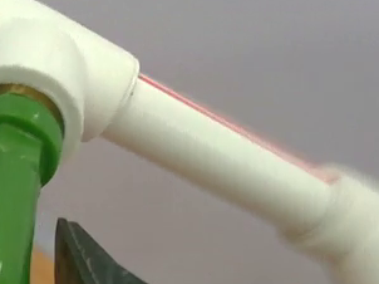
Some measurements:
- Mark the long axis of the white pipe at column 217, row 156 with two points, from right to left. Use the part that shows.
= column 322, row 216 and column 123, row 102
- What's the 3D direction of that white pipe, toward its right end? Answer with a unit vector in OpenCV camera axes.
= (0.76, 0.47, 0.45)
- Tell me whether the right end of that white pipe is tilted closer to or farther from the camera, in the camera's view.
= farther from the camera
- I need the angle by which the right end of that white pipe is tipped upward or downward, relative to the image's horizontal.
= 30° downward
